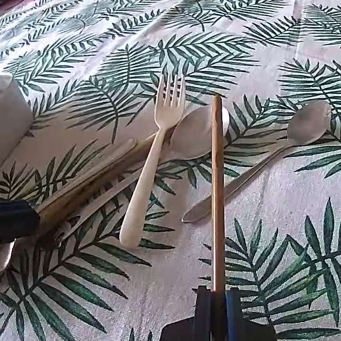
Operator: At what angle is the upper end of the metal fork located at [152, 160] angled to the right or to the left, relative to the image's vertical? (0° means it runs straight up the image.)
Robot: 17° to the right.
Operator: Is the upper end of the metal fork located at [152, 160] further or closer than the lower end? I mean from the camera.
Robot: Further.
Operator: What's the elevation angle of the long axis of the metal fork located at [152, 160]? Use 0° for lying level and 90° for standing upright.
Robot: 3°.
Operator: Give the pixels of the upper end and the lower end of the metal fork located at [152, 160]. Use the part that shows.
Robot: [180, 73] and [127, 247]
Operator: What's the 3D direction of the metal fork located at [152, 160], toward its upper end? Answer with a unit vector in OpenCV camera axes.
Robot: x=0.17, y=-0.71, z=0.68
